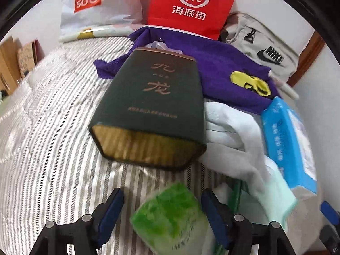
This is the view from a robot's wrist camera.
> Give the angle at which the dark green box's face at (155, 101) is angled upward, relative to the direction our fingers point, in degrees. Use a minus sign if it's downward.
38
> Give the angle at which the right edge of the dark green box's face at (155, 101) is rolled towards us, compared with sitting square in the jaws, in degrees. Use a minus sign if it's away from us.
-9
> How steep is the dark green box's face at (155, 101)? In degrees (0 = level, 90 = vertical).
1°
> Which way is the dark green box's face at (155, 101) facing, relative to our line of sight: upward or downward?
Up
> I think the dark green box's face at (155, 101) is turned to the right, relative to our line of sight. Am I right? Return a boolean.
True
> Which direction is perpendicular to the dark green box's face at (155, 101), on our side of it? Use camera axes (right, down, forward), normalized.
x=0.21, y=-0.55, z=-0.81
